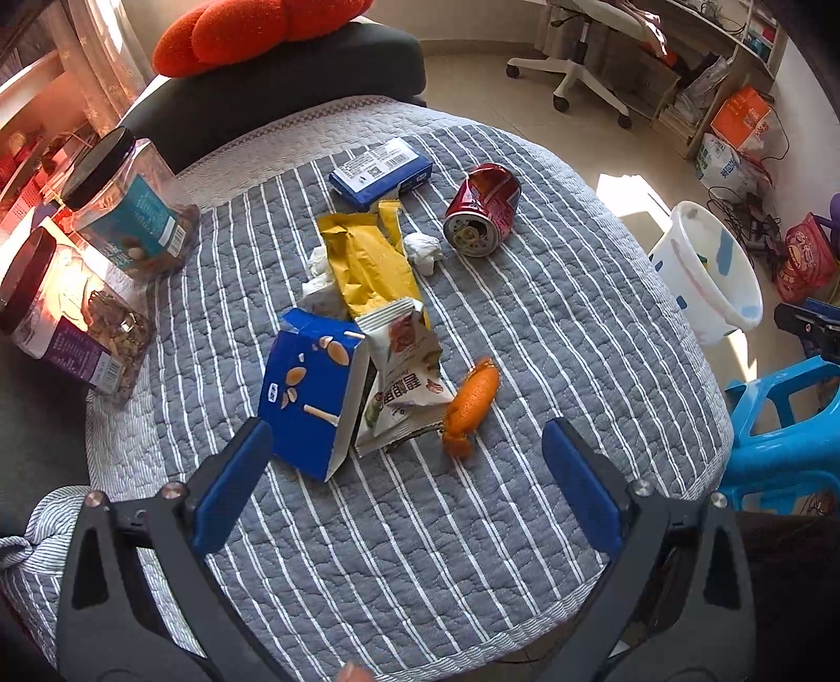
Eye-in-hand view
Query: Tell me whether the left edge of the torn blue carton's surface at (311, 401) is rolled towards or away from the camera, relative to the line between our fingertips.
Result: away
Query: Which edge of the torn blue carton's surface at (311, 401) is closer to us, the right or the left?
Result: right
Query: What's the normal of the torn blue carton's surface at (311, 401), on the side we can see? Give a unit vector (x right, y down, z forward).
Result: x=-0.27, y=-0.08, z=-0.96
